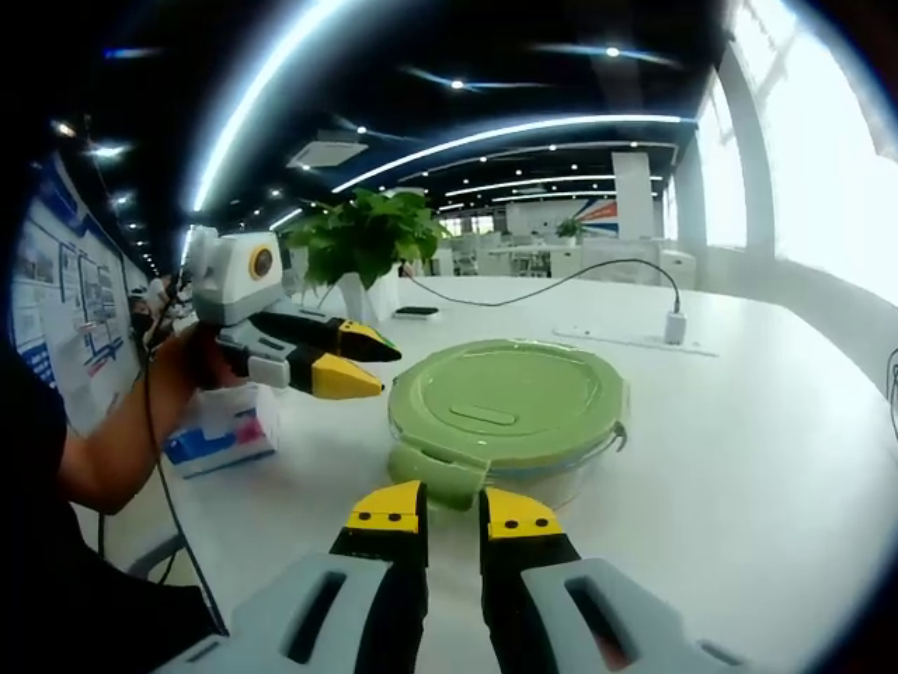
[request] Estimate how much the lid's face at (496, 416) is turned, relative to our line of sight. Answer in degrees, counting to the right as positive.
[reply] -2
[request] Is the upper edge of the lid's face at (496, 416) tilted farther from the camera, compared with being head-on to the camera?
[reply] Yes
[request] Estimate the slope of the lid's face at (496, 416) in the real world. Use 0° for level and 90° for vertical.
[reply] 1°
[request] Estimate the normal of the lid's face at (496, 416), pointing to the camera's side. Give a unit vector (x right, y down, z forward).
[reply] [-0.08, -0.94, -0.34]
